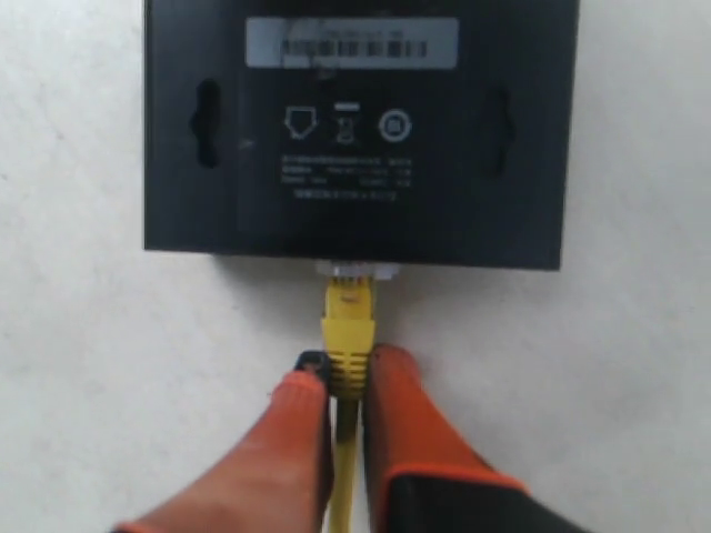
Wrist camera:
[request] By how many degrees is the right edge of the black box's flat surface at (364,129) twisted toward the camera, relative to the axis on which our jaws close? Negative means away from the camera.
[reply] 6
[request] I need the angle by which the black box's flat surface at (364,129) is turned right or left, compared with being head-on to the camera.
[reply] 4° left
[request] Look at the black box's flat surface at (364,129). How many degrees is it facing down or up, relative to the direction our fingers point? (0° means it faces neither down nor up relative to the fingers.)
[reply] 14° up
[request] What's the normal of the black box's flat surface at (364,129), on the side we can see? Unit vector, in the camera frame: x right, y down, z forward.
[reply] (-0.09, 0.15, -0.99)
